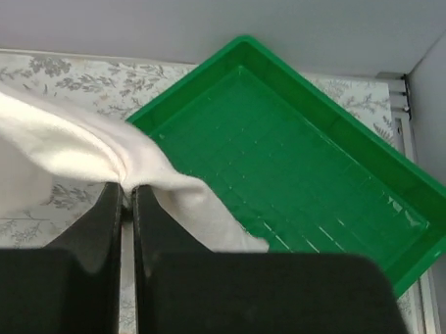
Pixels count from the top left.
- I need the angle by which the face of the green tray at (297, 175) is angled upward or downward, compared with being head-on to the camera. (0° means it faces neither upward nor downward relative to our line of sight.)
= Up by 20°.
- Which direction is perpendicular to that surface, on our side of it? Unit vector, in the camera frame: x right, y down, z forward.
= [0.07, -0.35, -0.93]
